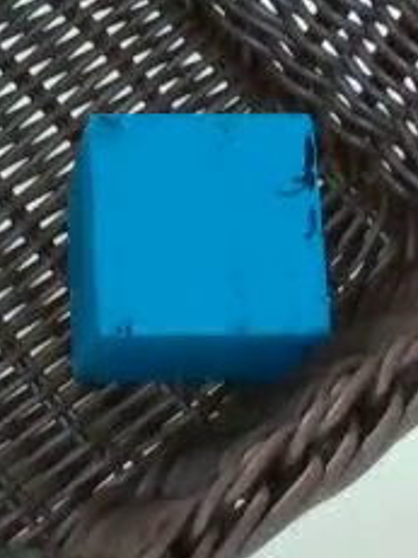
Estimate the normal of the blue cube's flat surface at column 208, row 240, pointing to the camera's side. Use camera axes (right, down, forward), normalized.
(0.09, -0.39, -0.92)
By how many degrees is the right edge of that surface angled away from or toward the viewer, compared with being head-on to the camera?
away from the viewer by 6°
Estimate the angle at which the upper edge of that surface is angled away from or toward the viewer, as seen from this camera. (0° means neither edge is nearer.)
away from the viewer by 25°
